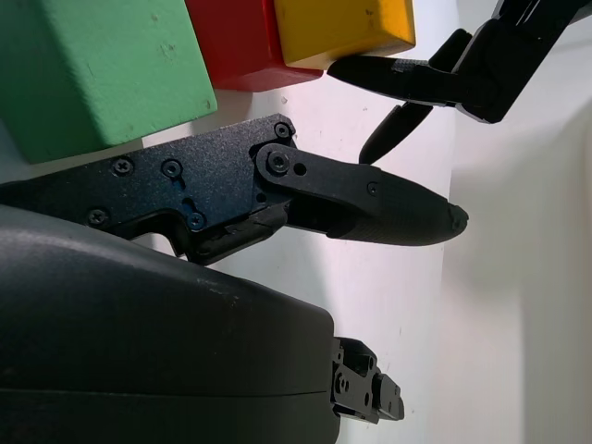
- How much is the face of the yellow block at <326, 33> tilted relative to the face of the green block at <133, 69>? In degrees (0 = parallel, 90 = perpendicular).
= 90°
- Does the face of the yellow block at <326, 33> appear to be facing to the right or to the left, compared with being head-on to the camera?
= left
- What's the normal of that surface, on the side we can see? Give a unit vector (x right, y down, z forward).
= [-0.52, 0.34, -0.79]
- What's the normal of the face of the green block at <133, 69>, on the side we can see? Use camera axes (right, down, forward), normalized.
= [0.83, -0.01, -0.56]
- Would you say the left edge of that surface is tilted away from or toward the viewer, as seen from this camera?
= toward
